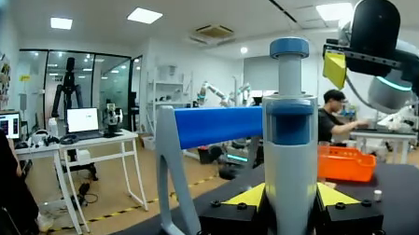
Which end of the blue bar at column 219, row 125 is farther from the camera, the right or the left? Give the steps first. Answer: Ends: right column 263, row 121; left column 176, row 128
Axis, left to right (right, down, forward): [0.79, -0.03, 0.61]
Result: right
